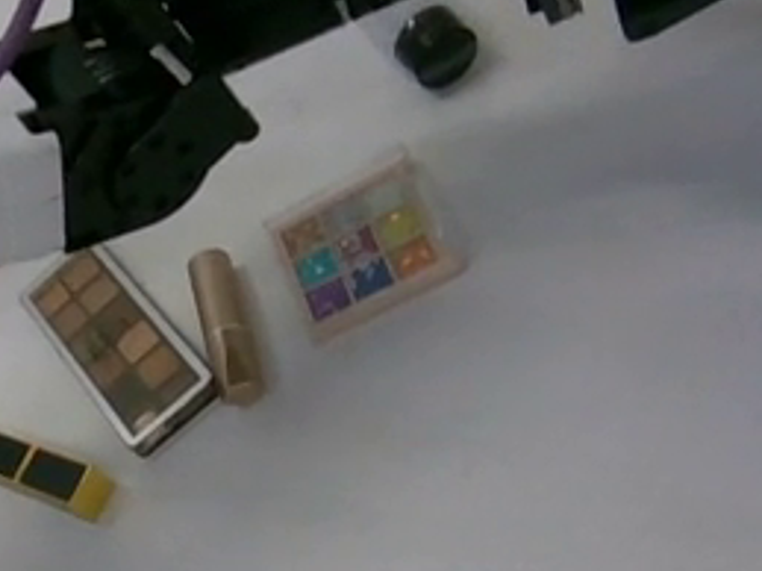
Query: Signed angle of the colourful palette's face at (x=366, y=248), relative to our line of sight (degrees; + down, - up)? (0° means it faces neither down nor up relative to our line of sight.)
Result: -34
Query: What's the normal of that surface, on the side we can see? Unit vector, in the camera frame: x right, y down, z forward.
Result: [-0.31, -0.51, -0.80]
